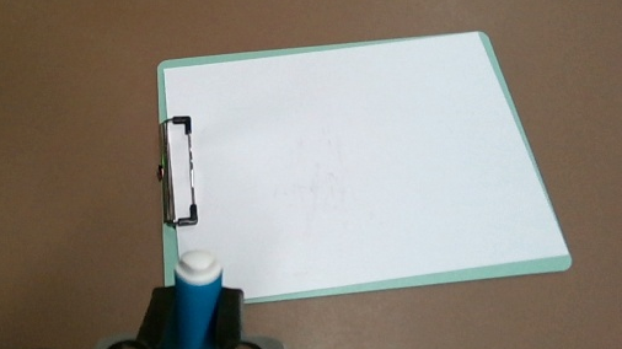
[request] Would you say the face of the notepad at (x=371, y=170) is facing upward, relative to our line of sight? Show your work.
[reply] Normal (right, down, forward): (0.13, -0.35, -0.93)
Result: Yes.
